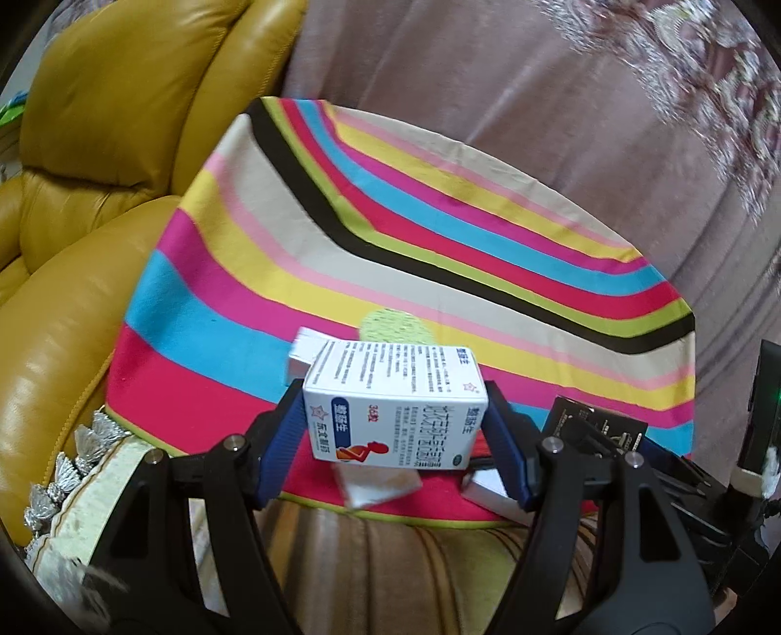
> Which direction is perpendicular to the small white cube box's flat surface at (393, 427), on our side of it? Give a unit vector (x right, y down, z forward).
(-0.05, 0.38, -0.92)
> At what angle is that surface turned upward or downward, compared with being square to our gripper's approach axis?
5° downward
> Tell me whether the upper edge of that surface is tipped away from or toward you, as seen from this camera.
Toward me
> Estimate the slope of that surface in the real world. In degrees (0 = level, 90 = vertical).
71°
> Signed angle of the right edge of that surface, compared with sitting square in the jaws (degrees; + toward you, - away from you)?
3
